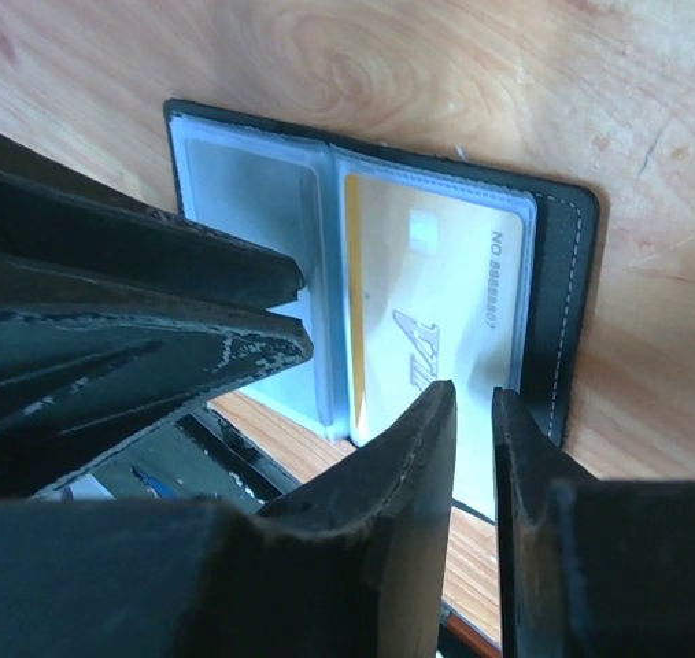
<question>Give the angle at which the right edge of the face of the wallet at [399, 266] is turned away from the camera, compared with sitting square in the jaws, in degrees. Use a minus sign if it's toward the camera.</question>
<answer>-30</answer>
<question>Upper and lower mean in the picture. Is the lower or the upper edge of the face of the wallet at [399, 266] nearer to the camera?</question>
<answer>the upper edge</answer>
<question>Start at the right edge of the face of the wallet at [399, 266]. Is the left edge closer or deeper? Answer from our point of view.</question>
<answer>deeper</answer>
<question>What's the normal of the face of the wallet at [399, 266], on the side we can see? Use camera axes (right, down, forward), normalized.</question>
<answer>x=-0.69, y=0.34, z=-0.64</answer>
